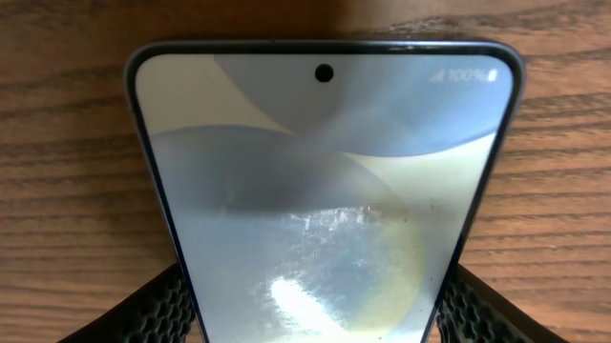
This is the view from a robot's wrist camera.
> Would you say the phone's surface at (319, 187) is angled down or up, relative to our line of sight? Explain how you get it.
Normal (right, down, forward): [-0.02, 0.48, -0.88]
Result: Down.
